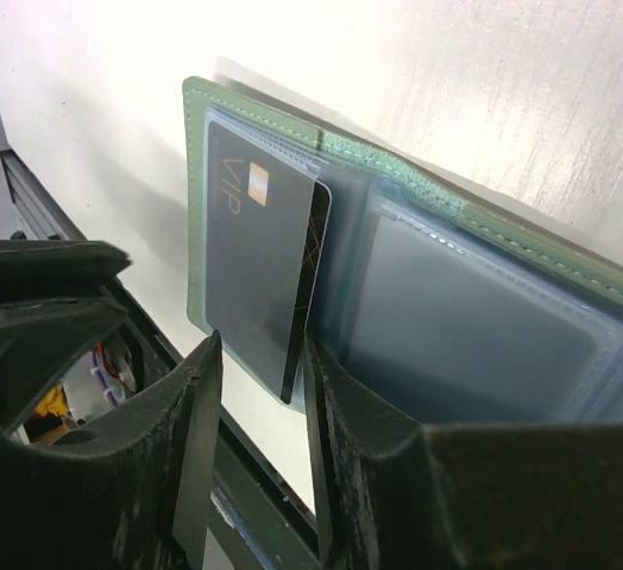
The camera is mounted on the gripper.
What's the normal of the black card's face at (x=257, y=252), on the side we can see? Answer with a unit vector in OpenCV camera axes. x=-0.74, y=0.32, z=-0.60
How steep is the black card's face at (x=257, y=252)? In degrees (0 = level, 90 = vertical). 1 degree.
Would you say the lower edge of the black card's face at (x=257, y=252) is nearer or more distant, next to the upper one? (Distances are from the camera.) More distant.
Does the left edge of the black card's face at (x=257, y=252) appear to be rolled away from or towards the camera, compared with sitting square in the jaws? Away.
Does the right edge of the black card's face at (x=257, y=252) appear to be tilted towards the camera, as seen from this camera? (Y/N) Y
